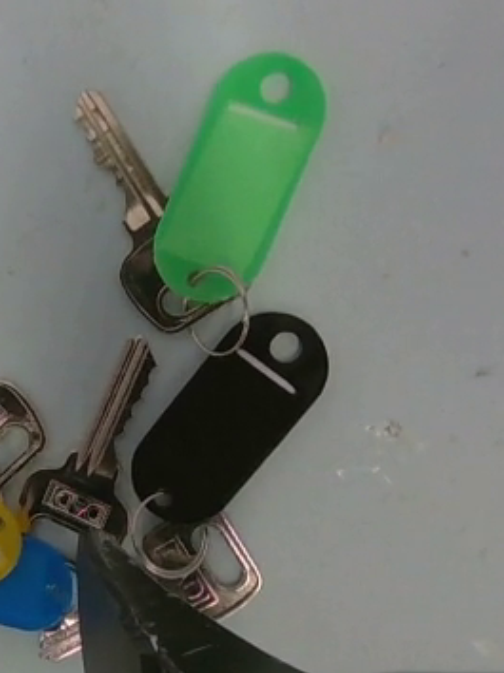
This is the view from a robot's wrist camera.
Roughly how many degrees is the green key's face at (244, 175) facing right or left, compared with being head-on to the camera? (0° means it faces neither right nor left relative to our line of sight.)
1° right

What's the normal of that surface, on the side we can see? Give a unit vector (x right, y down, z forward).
(0.04, -0.06, -1.00)

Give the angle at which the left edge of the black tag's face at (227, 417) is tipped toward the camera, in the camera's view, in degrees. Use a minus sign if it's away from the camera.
0

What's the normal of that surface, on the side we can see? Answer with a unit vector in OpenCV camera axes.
(0.03, -0.10, -0.99)

